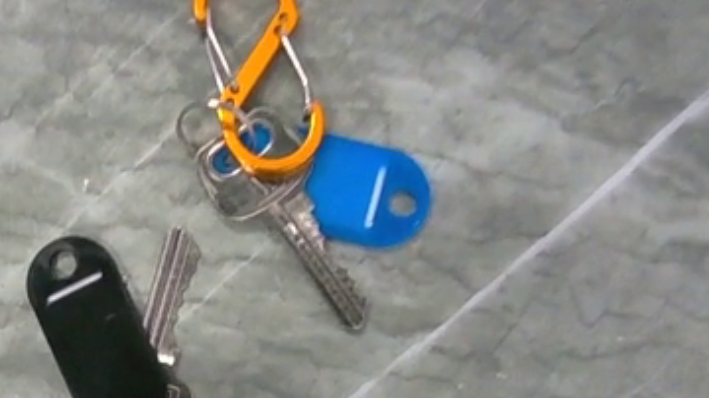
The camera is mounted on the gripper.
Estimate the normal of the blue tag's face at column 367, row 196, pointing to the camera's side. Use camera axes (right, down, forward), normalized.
x=0.16, y=-0.16, z=-0.98
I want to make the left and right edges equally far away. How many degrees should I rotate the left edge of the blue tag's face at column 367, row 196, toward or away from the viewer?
turn it 10 deg away from the viewer
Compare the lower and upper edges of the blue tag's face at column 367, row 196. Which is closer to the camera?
lower
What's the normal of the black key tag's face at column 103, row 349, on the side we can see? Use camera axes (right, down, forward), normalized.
x=0.08, y=-0.19, z=-0.98
